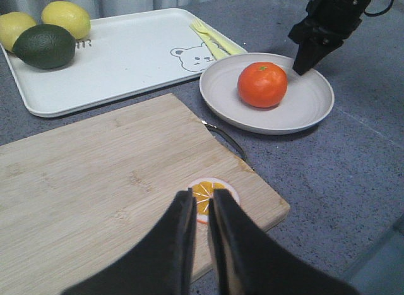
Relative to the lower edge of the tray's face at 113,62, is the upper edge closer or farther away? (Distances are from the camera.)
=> farther away
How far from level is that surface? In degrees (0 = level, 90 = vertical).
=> 2°
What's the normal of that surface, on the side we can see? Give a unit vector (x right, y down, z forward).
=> (0.08, -0.72, -0.69)
